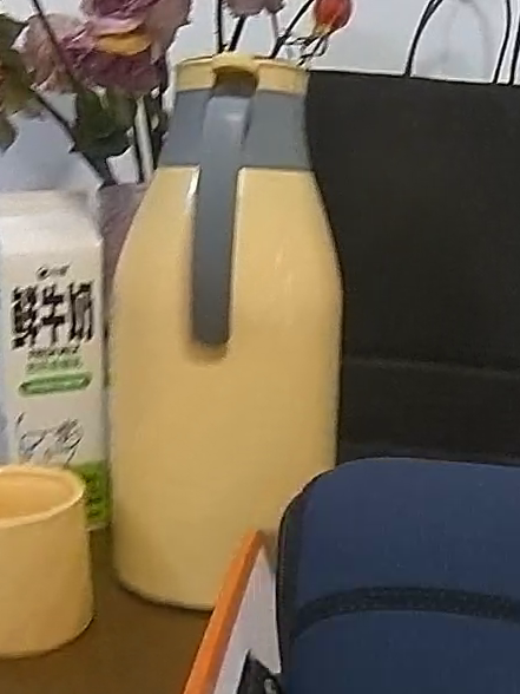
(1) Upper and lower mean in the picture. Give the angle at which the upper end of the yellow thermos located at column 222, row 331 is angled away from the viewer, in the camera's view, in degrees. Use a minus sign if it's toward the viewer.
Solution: -10
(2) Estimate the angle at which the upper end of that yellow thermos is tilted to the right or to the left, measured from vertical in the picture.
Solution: Right by 6 degrees
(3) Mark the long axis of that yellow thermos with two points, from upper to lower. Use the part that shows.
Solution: column 261, row 55 and column 201, row 610
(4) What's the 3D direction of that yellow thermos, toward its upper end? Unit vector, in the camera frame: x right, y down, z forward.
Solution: [0.11, -0.98, -0.17]
